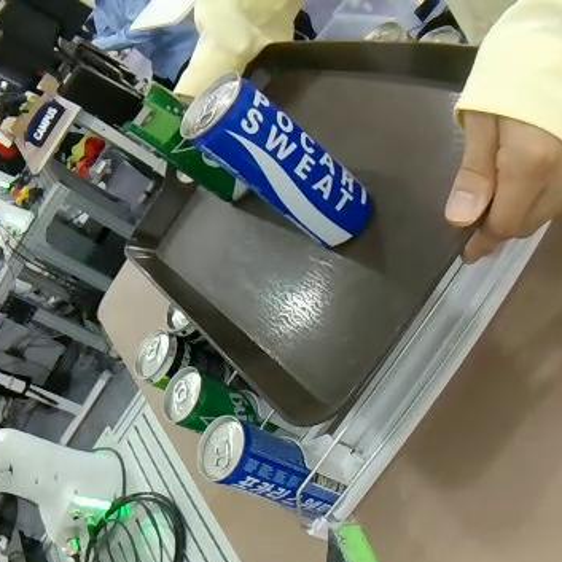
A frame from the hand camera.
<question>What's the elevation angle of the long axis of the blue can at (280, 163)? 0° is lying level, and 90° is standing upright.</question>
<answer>81 deg.</answer>
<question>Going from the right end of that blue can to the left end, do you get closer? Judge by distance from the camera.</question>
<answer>Yes.</answer>
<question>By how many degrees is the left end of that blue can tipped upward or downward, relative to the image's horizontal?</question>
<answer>Up by 38 deg.</answer>
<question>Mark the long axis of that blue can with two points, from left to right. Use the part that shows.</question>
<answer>(195, 99) and (362, 230)</answer>
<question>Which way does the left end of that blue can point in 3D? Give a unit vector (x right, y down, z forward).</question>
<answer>(-0.72, -0.51, -0.48)</answer>
